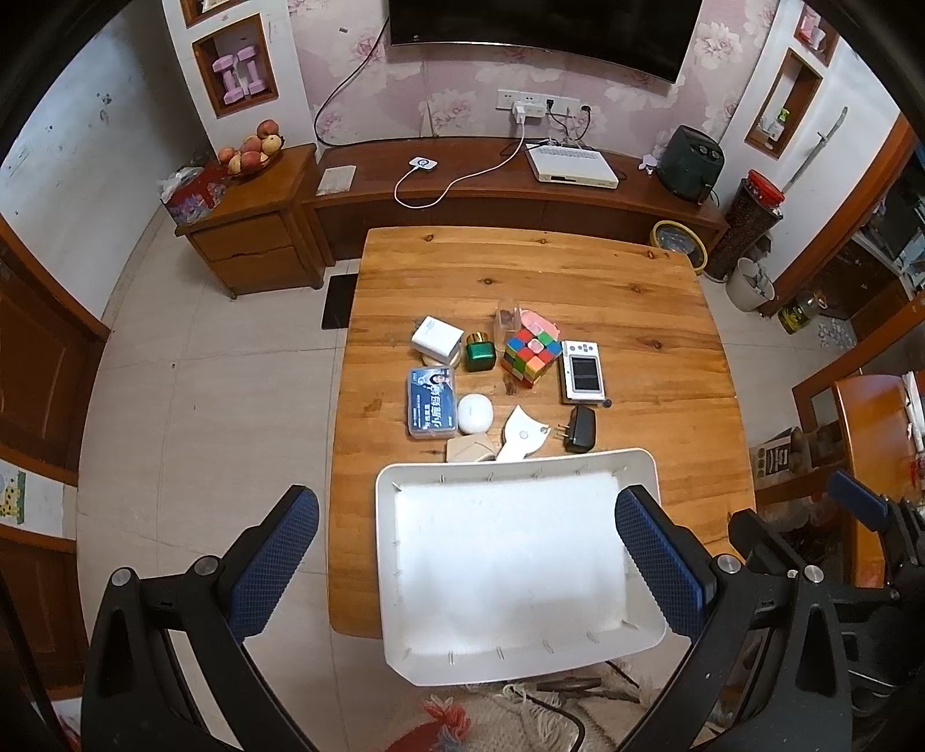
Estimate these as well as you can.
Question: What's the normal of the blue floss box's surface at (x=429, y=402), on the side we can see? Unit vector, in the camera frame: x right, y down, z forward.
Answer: (0.02, -0.40, -0.92)

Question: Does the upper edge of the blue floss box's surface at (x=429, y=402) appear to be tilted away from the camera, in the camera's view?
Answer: yes

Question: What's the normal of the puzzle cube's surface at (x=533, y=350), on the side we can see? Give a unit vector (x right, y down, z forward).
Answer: (0.03, -0.40, -0.91)

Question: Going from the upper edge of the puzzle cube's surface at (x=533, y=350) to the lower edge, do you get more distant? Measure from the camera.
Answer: no

